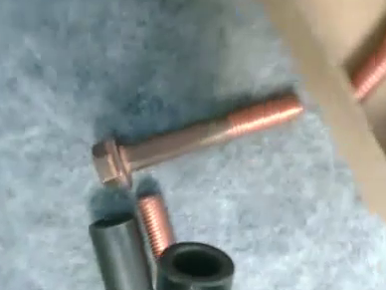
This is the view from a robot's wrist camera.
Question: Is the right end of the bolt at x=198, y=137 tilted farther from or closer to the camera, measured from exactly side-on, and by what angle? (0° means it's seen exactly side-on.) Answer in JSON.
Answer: {"direction": "farther", "degrees": 7}

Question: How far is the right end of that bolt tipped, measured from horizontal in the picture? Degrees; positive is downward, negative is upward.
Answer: -18

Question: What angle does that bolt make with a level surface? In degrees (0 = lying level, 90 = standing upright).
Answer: 7°

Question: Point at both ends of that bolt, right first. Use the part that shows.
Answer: x=303, y=104 and x=96, y=169

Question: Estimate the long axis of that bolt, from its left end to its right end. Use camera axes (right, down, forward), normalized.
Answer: (0.95, -0.30, 0.10)

